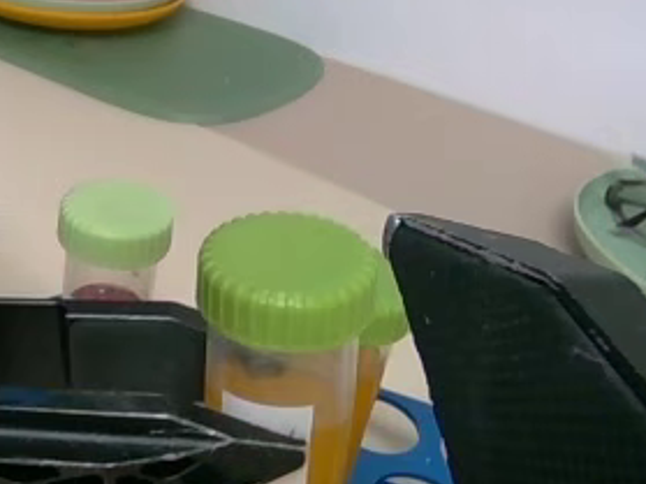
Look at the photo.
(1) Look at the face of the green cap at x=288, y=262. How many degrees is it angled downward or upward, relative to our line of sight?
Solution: upward by 55 deg
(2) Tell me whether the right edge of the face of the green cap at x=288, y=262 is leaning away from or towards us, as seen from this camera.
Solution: away from us
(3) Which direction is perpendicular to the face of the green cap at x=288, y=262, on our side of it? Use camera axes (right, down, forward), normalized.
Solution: [0.14, -0.83, -0.55]
